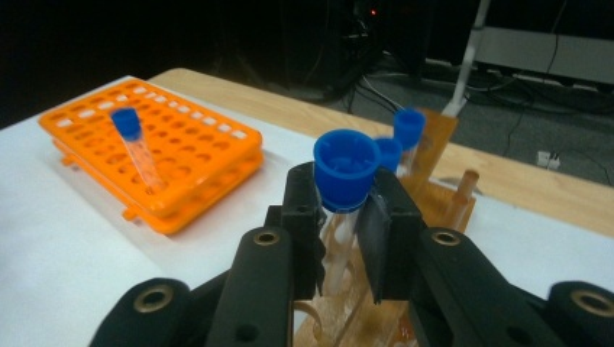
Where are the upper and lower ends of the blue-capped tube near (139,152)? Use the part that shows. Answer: (120,109) and (157,192)
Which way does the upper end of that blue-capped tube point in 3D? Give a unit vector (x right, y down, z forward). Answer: [0.04, -0.71, -0.70]
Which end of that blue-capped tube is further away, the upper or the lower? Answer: the lower end
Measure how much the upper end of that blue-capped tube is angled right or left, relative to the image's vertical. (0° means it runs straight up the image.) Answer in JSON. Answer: {"direction": "left", "degrees": 24}
